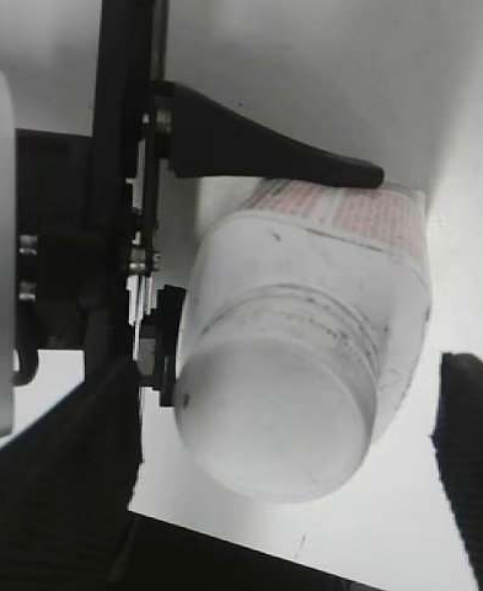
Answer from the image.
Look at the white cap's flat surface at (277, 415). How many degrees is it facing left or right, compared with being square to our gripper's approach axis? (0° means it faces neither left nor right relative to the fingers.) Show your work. Normal (right, down, forward): [-0.25, 0.34, -0.90]
Fingers: [0.05, -0.45, 0.89]
Result: Left by 11°.
